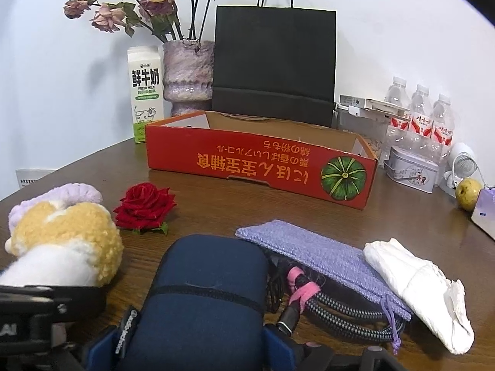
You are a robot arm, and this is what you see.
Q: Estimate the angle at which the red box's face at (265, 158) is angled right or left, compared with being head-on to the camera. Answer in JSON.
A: {"direction": "left", "degrees": 13}
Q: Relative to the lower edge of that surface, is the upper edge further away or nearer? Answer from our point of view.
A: Nearer.
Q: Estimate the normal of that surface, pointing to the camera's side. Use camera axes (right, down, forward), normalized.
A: [-0.27, 0.36, -0.89]
